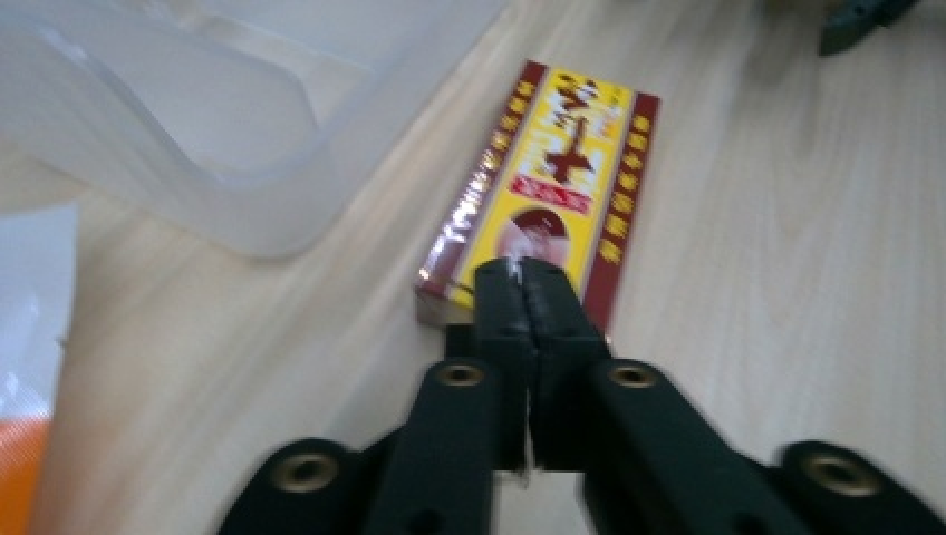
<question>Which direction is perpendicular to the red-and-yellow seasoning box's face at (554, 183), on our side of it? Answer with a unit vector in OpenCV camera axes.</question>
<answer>(0.07, -0.52, -0.85)</answer>
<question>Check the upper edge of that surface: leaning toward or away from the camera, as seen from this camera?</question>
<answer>Away</answer>
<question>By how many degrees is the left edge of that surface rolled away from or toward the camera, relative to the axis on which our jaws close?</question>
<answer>4 degrees toward</answer>
